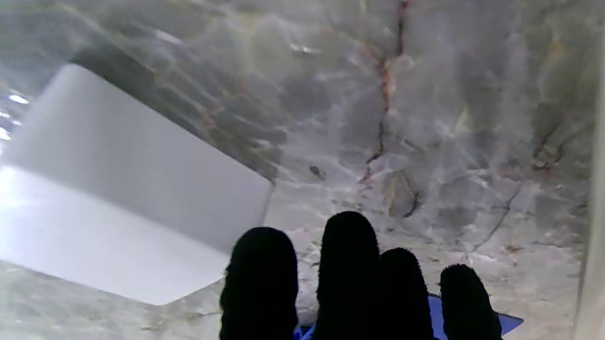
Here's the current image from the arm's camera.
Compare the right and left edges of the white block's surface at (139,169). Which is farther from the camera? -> Right
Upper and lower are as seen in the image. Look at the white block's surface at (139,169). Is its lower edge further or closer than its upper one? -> Closer
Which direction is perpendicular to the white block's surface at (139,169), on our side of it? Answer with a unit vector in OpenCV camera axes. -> (0.59, -0.31, -0.74)
